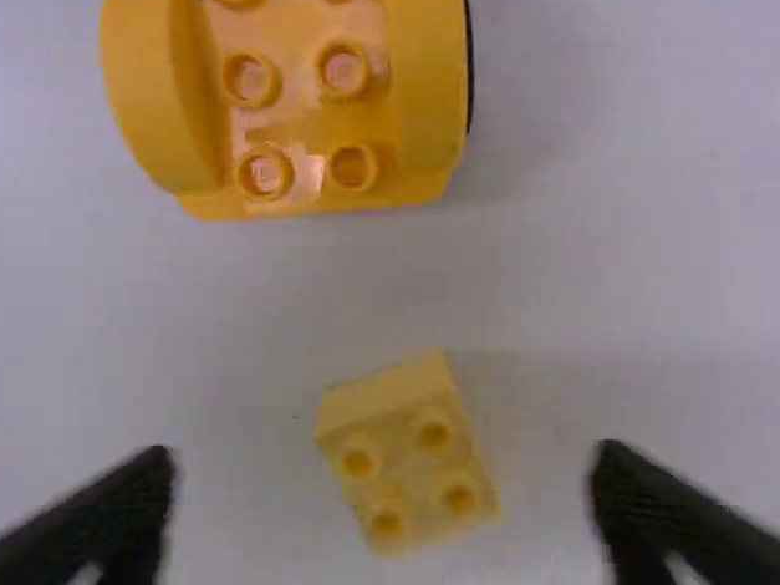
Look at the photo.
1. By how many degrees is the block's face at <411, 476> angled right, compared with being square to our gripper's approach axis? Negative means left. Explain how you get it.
Normal (right, down, forward): x=-0.04, y=0.19, z=-0.98
Fingers: x=-0.01, y=-0.44, z=0.90
Result: -3
